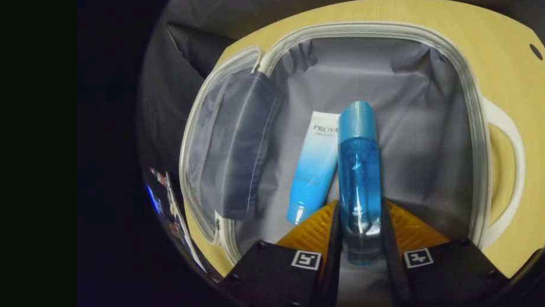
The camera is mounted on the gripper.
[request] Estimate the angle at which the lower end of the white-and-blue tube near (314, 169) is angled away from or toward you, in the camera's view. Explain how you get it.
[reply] Ends: lower (302, 226); upper (331, 112)
Axis, upper to lower (right, down, forward): x=-0.30, y=0.95, z=-0.11
Result: 5 deg toward
